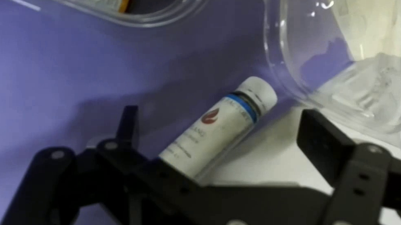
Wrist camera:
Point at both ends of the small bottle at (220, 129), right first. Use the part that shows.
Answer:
(269, 85) and (172, 172)
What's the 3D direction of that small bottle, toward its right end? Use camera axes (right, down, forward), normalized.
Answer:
(0.72, -0.62, 0.31)
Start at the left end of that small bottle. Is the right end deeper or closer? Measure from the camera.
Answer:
deeper
